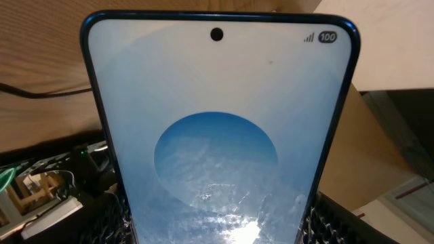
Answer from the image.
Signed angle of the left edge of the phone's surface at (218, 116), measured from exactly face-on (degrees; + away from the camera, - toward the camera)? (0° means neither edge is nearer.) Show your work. Normal (right, down, forward): (-0.03, 0.42, -0.91)
Result: 1
